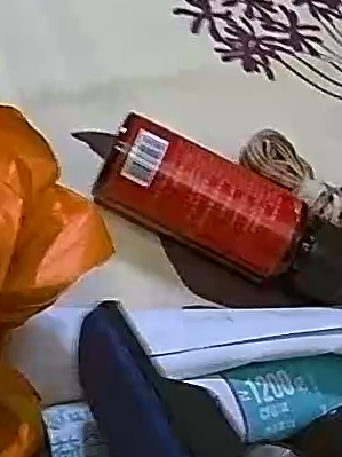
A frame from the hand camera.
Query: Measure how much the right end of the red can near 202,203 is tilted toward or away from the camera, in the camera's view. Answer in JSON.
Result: {"direction": "away", "degrees": 7}
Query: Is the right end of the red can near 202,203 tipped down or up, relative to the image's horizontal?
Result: down
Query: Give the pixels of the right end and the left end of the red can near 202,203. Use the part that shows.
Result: 297,247 and 106,159
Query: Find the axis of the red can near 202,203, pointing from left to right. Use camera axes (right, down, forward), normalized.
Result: (0.91, 0.41, 0.09)
